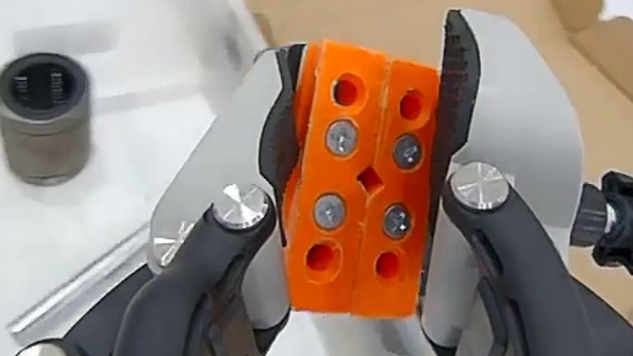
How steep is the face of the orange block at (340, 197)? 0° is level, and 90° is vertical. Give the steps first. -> Normal (right, down, forward): x=0.14, y=0.15, z=-0.98
Up: x=0.23, y=-0.49, z=-0.84
Result: 39°
